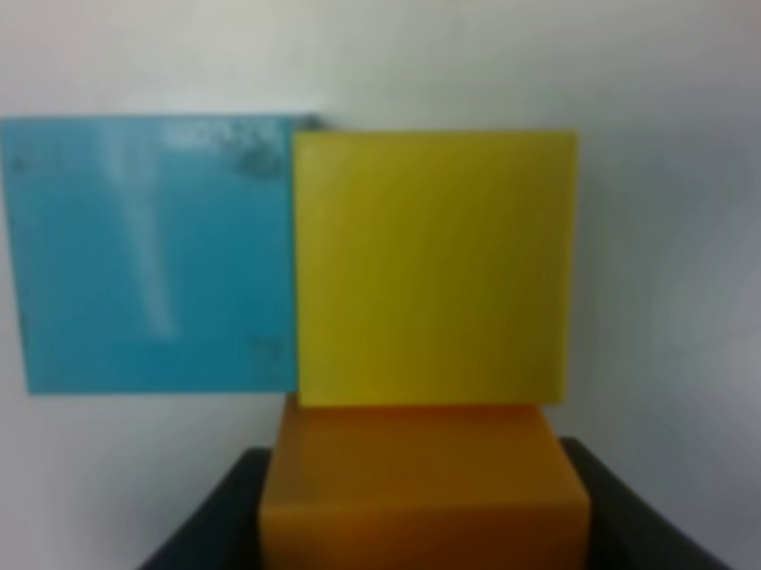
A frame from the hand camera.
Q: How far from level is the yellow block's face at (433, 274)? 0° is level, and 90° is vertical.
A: 3 degrees
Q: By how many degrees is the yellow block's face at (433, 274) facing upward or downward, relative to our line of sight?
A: downward by 9 degrees
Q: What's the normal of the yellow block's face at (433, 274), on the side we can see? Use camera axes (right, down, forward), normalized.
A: [0.02, 0.17, -0.99]
